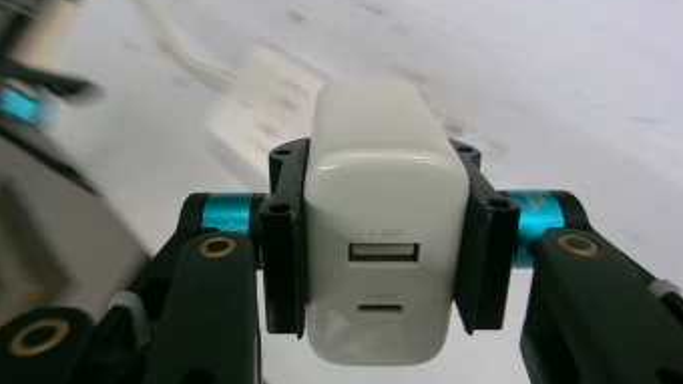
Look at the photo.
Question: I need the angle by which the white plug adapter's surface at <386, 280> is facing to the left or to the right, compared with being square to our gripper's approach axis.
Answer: To the left by 2°

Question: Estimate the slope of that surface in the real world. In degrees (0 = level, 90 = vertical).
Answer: 40°

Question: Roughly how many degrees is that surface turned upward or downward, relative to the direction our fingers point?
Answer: Downward by 3°

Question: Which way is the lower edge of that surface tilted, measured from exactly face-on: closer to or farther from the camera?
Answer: Farther from the camera

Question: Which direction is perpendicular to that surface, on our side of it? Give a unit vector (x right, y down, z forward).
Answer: [0.01, 0.43, -0.90]

